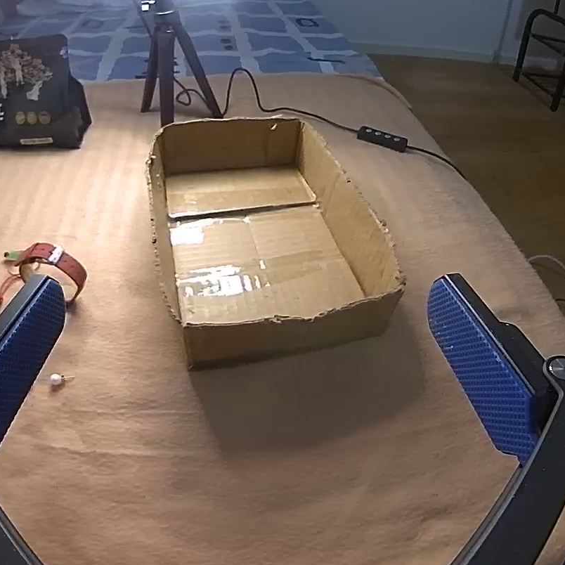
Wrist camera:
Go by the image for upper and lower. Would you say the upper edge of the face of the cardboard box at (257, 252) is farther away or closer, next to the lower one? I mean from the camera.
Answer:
Farther away
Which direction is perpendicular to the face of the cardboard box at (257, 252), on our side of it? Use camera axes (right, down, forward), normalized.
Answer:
[0.08, -0.65, -0.76]
